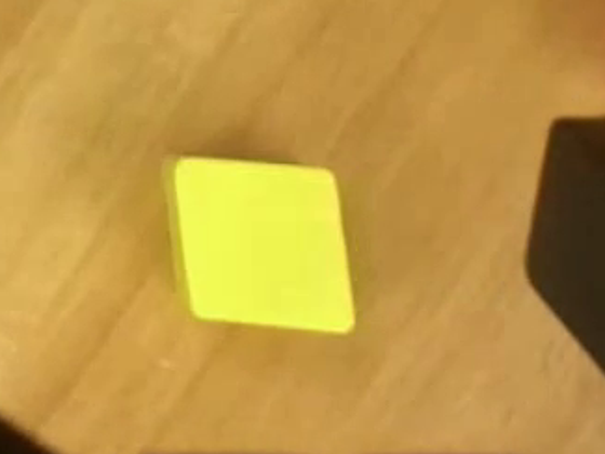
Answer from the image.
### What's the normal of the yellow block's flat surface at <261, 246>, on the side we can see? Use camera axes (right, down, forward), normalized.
(0.17, 0.07, -0.98)

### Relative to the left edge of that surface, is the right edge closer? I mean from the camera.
nope

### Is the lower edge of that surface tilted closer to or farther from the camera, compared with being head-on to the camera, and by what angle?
5° farther

